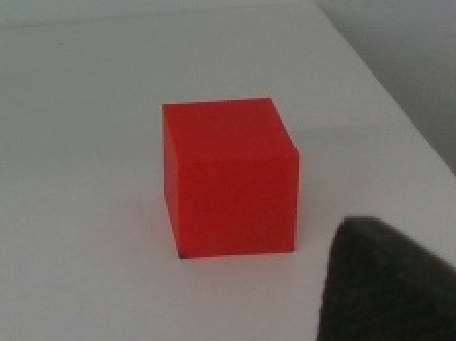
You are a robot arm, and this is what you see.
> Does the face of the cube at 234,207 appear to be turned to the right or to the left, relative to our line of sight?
to the right
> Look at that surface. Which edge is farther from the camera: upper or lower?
the lower edge
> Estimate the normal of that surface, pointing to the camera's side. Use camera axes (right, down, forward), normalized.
[0.19, 0.58, -0.79]
